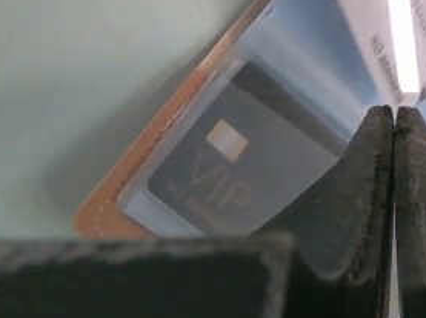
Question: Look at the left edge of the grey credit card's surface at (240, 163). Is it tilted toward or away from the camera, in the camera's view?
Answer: Toward.

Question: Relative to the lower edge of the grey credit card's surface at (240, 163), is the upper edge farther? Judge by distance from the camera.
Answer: Yes.

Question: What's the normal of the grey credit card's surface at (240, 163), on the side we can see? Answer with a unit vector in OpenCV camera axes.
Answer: (0.33, -0.25, -0.91)

